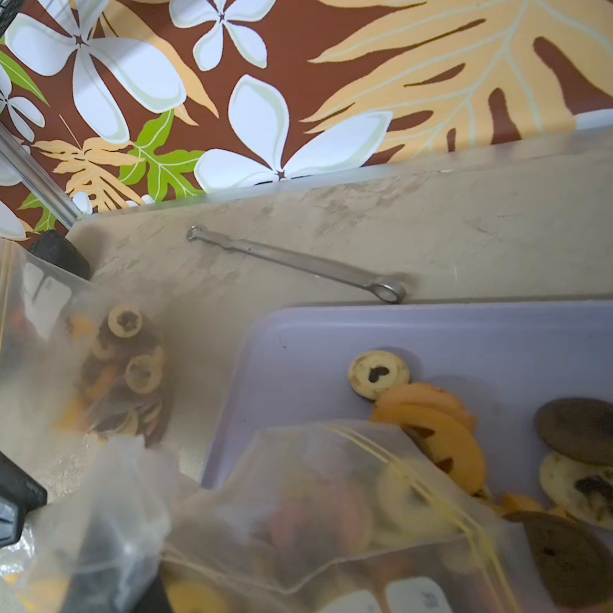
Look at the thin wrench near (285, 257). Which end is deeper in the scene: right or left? left
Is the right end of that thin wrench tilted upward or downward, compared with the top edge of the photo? down
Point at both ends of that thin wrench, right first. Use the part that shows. (407, 291) and (187, 231)
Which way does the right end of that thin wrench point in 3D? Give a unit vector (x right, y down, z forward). x=0.75, y=0.32, z=-0.57
